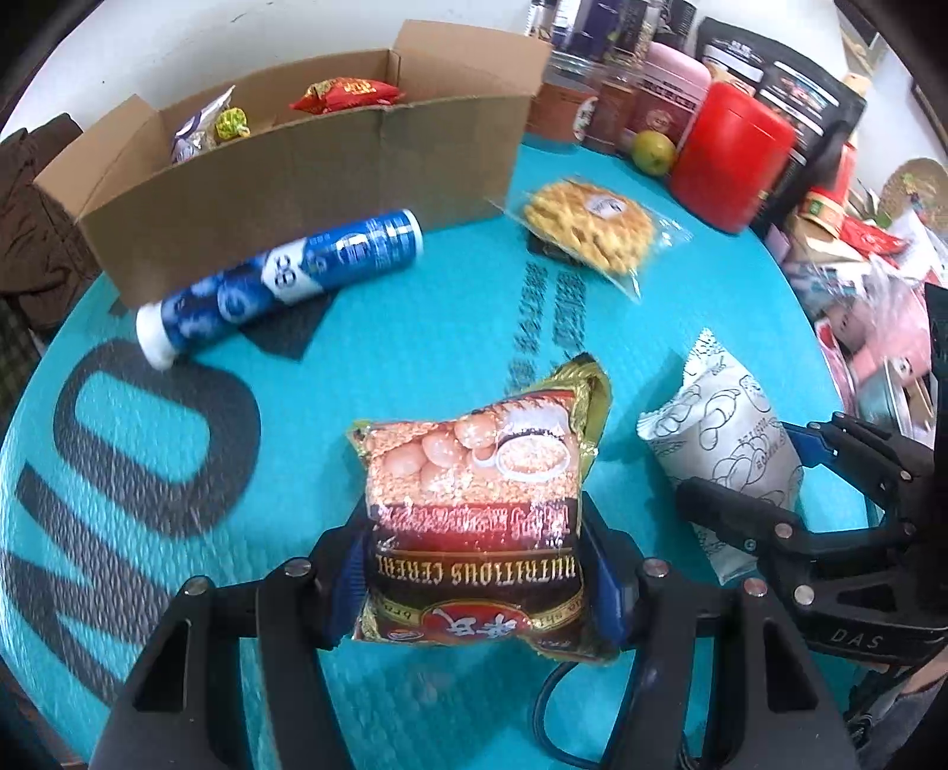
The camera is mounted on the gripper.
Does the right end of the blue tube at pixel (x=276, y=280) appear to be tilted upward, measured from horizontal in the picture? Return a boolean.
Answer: true
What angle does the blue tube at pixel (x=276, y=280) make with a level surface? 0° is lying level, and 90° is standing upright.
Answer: 2 deg
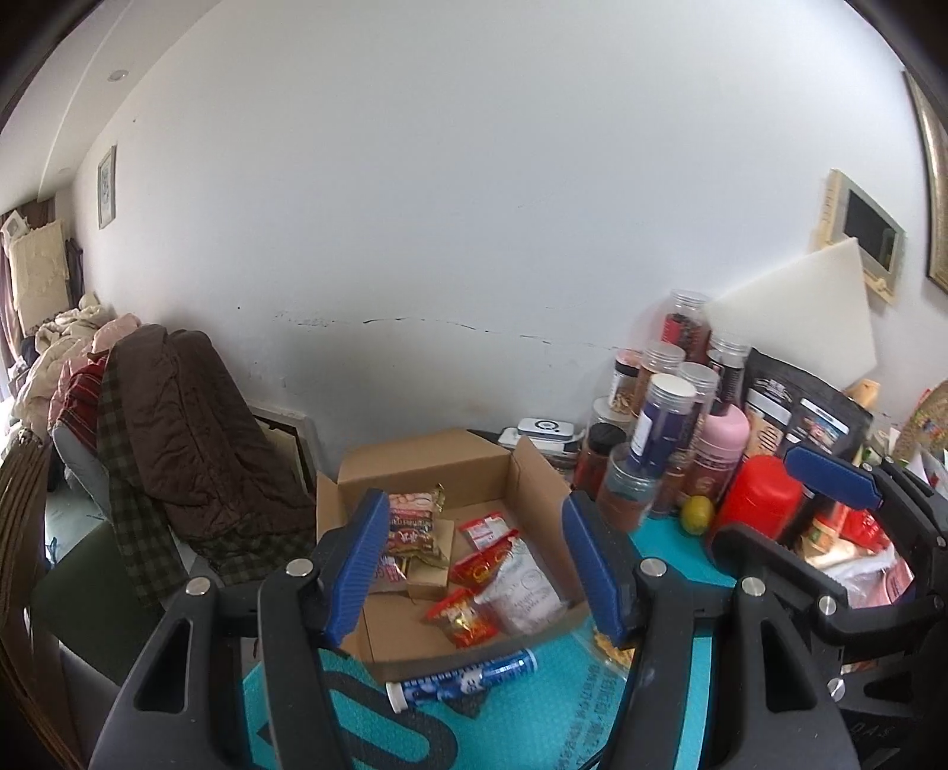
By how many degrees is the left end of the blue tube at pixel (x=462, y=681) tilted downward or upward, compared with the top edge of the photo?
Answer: 14 deg downward
